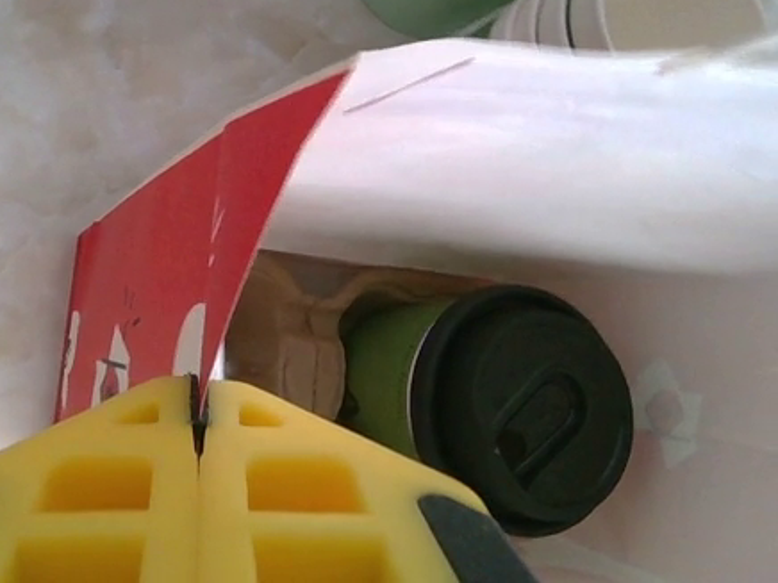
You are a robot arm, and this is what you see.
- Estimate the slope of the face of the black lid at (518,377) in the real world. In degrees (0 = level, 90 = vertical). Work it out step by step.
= Normal (right, down, forward): [0.20, 0.04, -0.98]
Up: [0.54, -0.03, -0.84]
Result: 21°.
